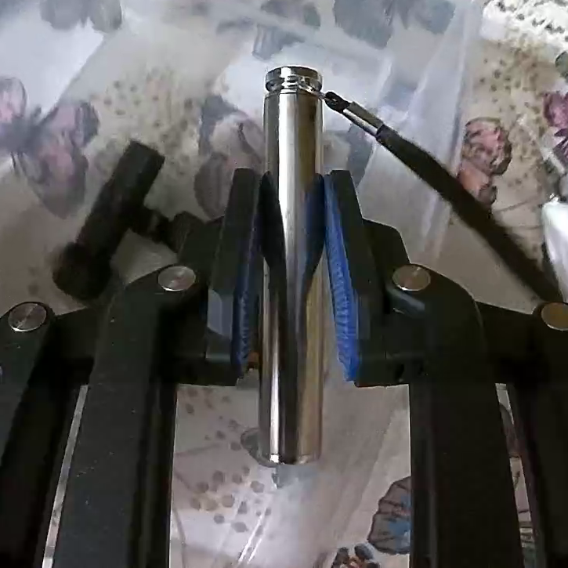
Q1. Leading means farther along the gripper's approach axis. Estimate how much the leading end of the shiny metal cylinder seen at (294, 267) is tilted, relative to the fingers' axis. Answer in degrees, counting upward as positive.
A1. 48

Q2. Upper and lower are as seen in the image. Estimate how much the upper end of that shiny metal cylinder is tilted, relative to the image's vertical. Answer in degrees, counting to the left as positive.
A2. -1

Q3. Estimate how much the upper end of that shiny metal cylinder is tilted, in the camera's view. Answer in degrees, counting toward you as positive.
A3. -5

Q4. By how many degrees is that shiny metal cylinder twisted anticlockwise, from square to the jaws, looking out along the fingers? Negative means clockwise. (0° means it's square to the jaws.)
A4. -1

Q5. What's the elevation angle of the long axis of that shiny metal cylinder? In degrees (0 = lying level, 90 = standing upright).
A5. 10 deg

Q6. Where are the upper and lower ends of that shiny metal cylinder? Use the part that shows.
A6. (297, 66) and (291, 464)

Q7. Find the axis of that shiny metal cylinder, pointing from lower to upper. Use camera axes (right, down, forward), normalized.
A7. (0.02, -1.00, 0.03)

